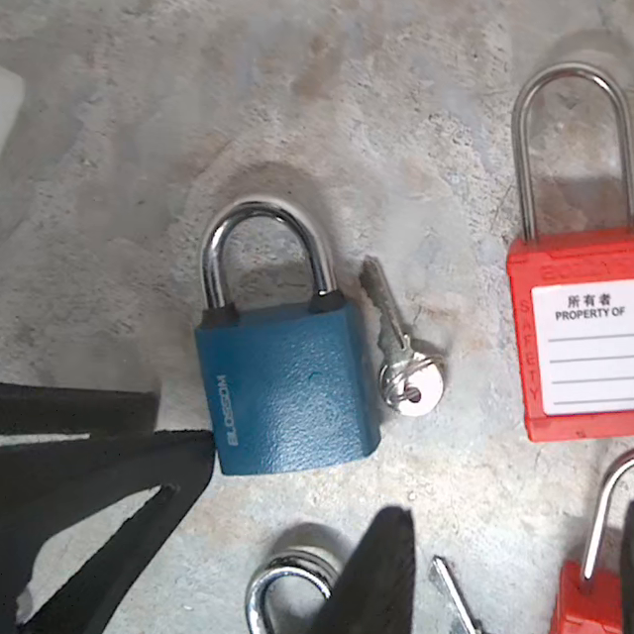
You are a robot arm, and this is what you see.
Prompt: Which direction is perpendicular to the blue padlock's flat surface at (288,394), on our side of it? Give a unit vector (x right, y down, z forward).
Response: x=-0.34, y=0.32, z=-0.88

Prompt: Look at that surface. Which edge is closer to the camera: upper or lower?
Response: upper

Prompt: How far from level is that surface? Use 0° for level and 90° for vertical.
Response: 2°

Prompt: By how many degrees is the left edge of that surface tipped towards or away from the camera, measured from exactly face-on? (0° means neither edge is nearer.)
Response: 23° away

